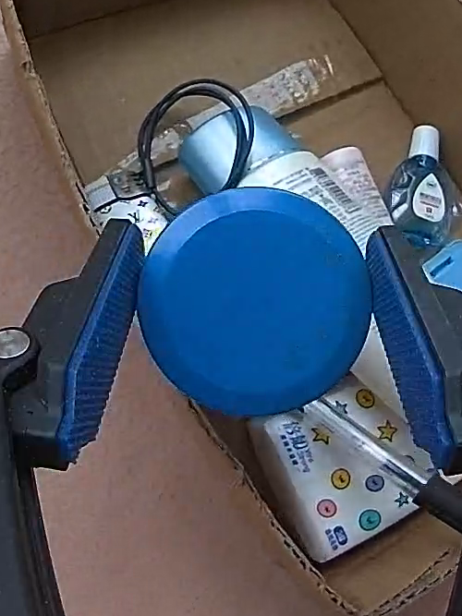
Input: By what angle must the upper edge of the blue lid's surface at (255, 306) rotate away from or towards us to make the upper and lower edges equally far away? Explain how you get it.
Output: Normal (right, down, forward): x=0.05, y=0.07, z=-1.00
Result: Turn it away from us by 4°.
